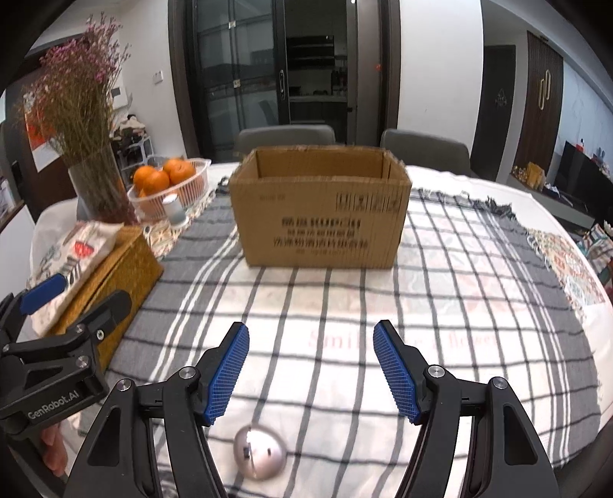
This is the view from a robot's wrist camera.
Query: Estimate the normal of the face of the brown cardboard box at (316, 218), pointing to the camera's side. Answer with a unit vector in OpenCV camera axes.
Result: [-0.09, 0.65, -0.75]
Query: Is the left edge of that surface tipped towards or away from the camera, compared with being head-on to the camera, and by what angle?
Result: away by 4 degrees
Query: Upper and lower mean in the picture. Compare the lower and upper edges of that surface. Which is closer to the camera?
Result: upper
